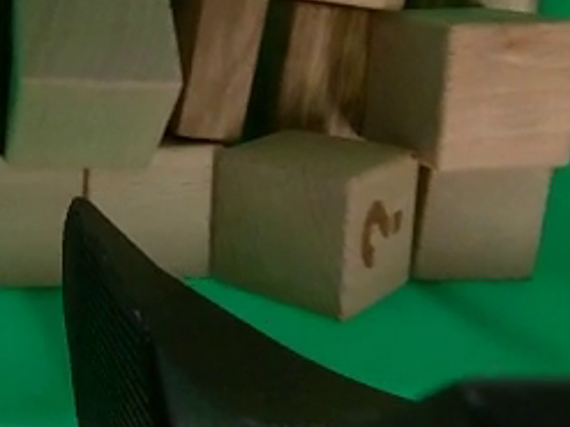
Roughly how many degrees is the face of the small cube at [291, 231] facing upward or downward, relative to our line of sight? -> 16° down
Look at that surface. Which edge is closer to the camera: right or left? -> right
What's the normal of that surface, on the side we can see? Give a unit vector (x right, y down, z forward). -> [-0.45, 0.24, -0.86]
